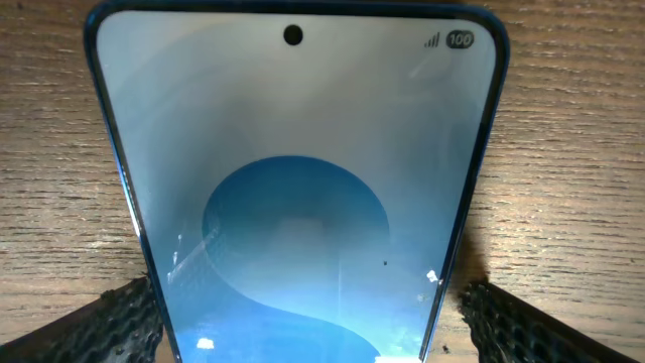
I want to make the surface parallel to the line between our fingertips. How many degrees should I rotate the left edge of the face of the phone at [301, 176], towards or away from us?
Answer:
0 deg
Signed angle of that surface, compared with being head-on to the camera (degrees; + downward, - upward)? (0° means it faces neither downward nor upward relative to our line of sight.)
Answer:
27
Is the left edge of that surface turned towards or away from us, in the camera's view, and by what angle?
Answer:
4 deg away
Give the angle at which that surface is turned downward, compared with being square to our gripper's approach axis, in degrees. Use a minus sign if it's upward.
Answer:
2
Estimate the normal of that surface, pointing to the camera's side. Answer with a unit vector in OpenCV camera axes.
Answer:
x=0.00, y=0.47, z=-0.89
